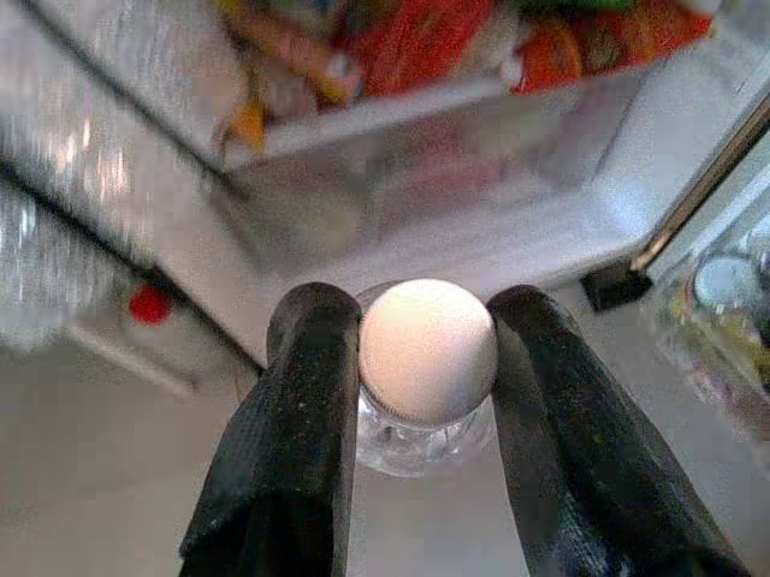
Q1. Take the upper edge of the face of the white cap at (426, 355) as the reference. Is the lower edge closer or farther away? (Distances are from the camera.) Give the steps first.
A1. Normal (right, down, forward): [0.07, -0.31, -0.95]
Result: closer

